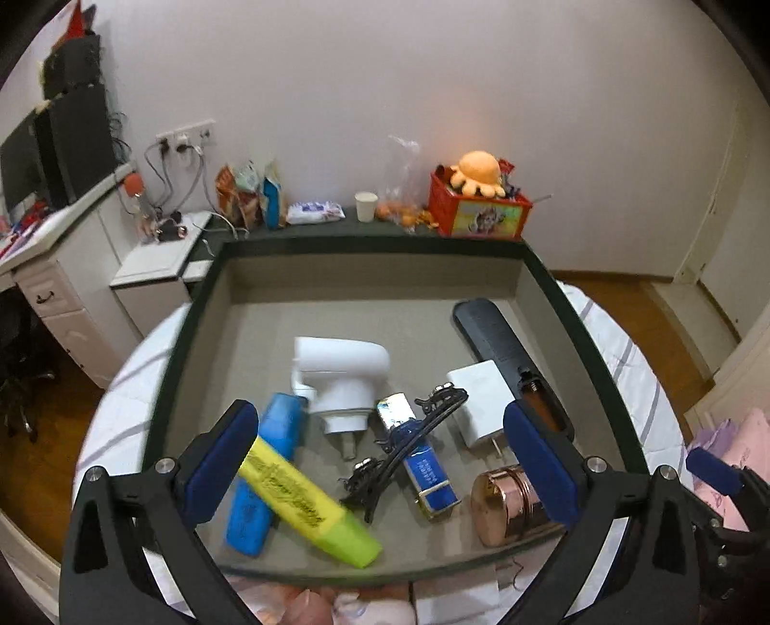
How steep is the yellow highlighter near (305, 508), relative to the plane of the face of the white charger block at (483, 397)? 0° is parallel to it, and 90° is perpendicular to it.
10 degrees
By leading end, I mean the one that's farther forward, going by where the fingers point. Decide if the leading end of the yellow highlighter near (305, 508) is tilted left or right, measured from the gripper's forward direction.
left
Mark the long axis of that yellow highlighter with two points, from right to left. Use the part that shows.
(372, 561) and (245, 448)
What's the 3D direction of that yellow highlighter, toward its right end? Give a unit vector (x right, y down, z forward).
x=0.76, y=0.60, z=-0.24
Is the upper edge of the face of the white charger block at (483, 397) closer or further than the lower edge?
further
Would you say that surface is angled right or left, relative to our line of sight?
right
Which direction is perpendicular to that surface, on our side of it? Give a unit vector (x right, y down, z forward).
x=0.07, y=-0.68, z=-0.73
